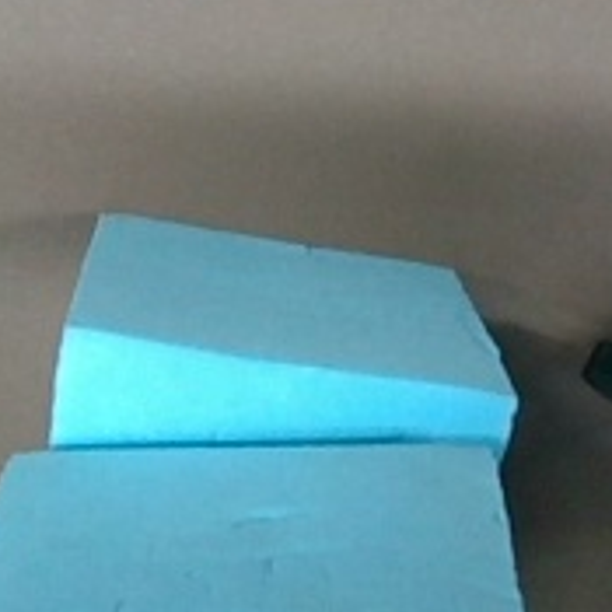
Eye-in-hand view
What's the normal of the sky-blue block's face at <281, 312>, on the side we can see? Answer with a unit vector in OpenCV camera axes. [0.17, -0.94, -0.30]
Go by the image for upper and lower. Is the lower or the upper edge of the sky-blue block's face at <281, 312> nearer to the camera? lower
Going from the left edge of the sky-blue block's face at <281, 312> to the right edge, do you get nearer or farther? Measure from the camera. farther
